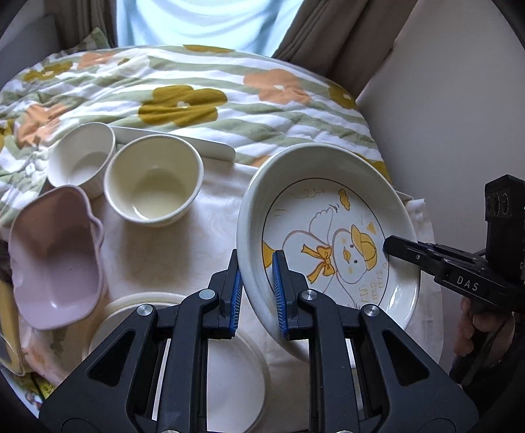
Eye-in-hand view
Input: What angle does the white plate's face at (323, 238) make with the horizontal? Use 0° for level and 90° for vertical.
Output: 6 deg
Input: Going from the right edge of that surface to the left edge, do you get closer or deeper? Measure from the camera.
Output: Closer
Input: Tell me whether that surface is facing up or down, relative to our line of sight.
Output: Up
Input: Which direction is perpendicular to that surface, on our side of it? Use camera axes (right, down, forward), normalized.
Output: (0.33, -0.25, -0.91)
